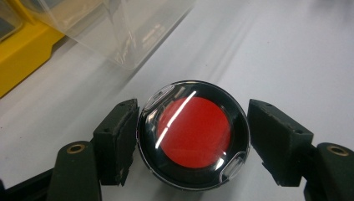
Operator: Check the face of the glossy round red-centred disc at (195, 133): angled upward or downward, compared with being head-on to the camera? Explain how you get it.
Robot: Normal (right, down, forward): (0.02, -0.43, -0.90)
Result: upward
